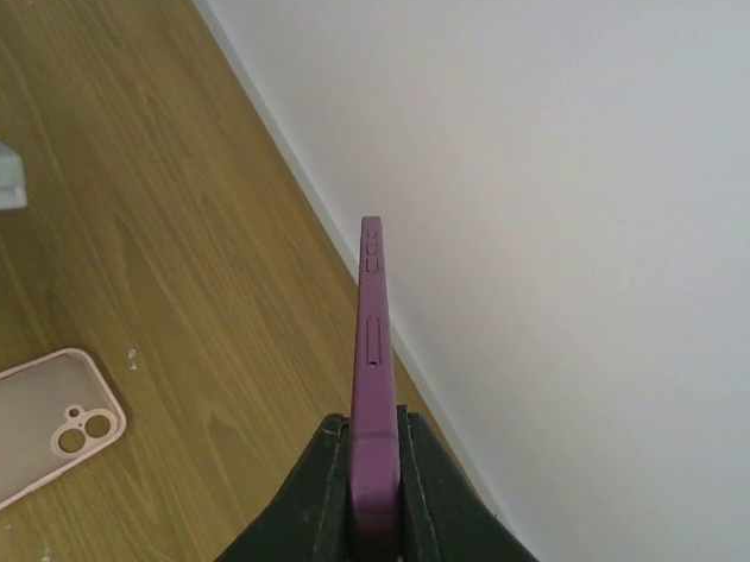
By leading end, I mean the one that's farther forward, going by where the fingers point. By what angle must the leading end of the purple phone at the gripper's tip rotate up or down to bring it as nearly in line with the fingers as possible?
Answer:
turn it down by 1 deg
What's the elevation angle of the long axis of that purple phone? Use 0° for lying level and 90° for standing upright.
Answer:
24 deg
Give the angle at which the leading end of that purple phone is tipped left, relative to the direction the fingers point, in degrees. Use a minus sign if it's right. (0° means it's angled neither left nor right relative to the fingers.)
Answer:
1
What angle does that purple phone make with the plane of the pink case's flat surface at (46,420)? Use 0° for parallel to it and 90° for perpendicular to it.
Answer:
24 deg
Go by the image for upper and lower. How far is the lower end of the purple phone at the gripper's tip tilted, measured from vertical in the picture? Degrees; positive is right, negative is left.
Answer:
2
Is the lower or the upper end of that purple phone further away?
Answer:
upper
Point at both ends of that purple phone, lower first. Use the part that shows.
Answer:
(379,561) and (369,216)
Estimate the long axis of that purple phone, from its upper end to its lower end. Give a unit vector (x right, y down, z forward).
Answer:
[0.02, 0.47, -0.88]
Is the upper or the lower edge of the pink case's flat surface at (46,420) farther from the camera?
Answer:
upper
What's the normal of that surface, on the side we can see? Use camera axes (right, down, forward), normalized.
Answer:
[0.61, -0.43, -0.67]
